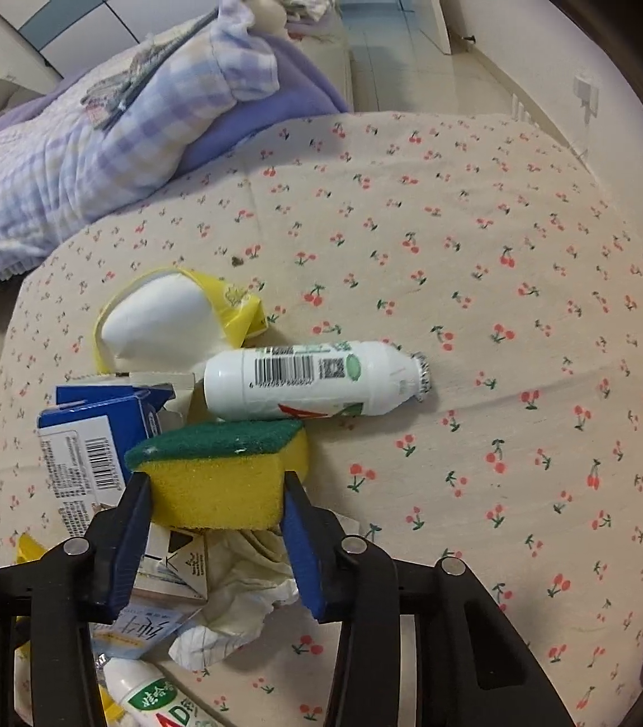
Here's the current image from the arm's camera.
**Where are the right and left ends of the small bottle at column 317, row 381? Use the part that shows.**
column 430, row 373 and column 204, row 390

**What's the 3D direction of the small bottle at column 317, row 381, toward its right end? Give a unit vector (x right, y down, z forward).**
x=0.99, y=-0.09, z=-0.06

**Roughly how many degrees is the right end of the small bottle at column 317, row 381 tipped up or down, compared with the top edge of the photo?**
4 degrees up.

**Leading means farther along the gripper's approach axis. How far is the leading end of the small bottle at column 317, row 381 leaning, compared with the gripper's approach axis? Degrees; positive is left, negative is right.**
70

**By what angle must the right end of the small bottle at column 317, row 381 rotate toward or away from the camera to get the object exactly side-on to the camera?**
Turn it 5 degrees away from the camera.

